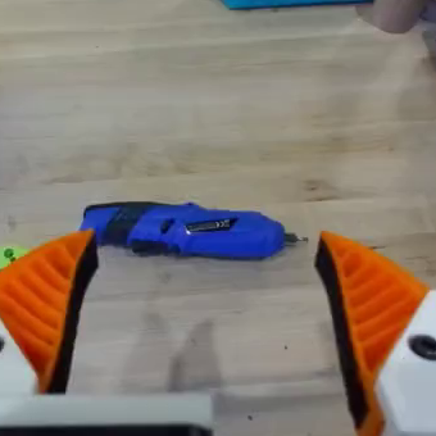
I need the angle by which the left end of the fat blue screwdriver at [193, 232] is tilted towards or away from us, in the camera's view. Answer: Away by 6 deg
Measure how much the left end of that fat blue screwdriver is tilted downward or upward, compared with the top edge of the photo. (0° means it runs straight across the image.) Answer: Up by 5 deg
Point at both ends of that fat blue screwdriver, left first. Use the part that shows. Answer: [81, 222] and [305, 241]
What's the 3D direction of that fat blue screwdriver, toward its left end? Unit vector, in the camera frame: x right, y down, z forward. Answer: [-1.00, -0.08, 0.05]
